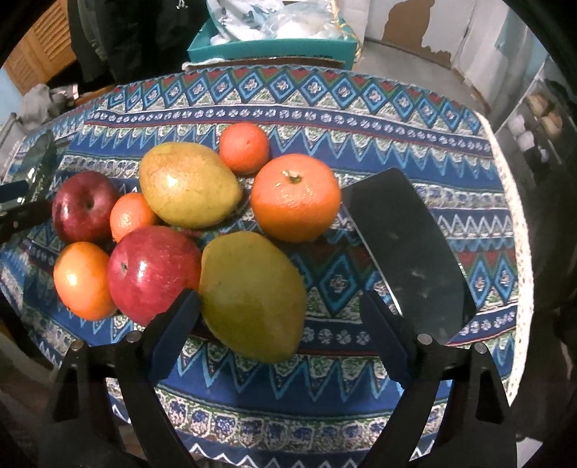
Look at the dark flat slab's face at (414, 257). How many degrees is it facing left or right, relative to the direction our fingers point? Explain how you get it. Normal (right, down, forward): x=-0.07, y=-0.34, z=-0.94
Fingers: x=-0.04, y=-0.26, z=0.96
Result: Left by 8°.
